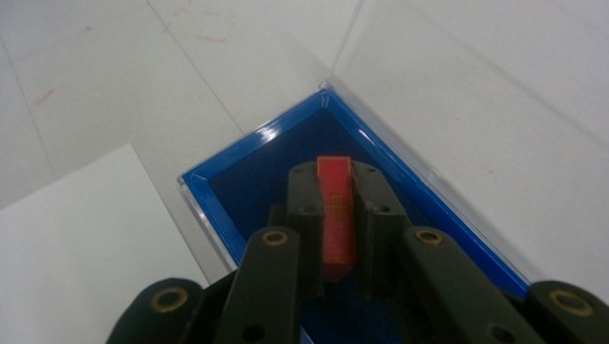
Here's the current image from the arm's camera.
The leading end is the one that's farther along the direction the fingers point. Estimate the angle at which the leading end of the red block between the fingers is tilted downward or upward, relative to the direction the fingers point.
up by 42 deg
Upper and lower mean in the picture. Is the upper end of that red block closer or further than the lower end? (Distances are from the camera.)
further
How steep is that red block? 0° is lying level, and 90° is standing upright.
4 deg
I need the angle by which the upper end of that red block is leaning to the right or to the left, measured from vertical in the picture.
left by 2 deg
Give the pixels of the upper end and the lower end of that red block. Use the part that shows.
335,156 and 340,281
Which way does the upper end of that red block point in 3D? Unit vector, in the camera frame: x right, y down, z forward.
(0.02, -0.87, 0.50)
